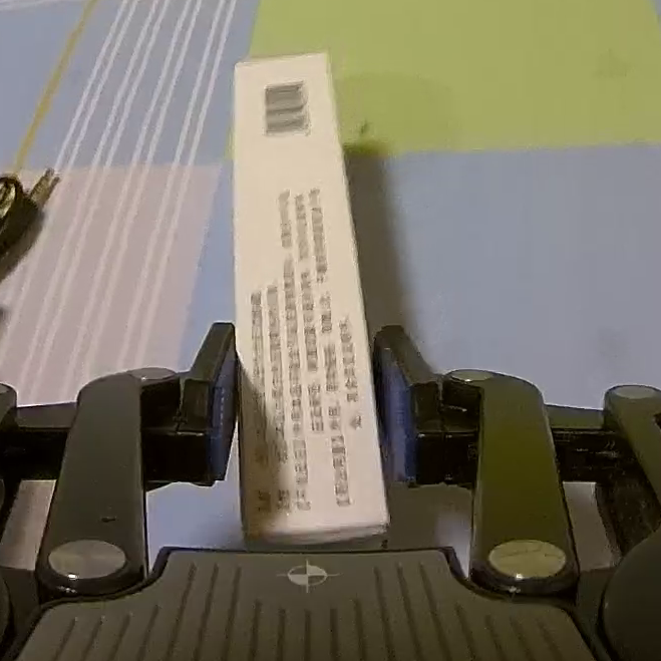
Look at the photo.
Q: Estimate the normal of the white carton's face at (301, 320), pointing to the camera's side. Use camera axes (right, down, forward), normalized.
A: (-0.06, -0.49, -0.87)
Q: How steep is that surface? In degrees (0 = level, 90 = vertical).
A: 5 deg
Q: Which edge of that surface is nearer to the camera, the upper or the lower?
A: The lower edge
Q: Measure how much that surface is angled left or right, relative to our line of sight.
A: Left by 6 deg
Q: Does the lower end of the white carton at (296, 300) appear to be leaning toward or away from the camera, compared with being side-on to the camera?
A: Toward the camera
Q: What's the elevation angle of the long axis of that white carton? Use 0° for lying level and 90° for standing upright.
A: 2 deg
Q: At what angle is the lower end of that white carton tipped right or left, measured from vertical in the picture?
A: Right by 4 deg
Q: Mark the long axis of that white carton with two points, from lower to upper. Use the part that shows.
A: (314, 542) and (280, 56)
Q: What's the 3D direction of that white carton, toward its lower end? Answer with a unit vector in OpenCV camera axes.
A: (0.08, 0.87, -0.49)
